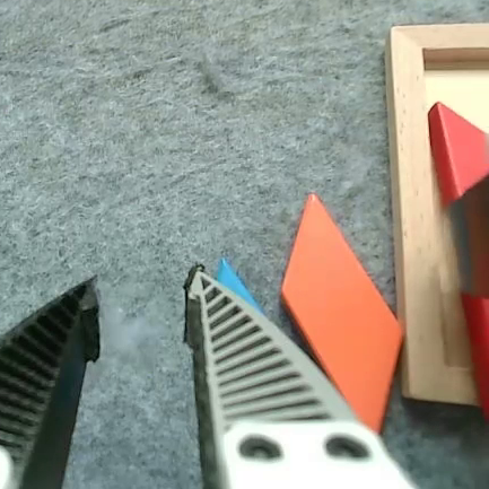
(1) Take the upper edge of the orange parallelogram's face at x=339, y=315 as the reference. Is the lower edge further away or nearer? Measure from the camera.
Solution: nearer
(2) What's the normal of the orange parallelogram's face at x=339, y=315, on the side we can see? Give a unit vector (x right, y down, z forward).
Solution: x=0.03, y=-0.26, z=-0.96
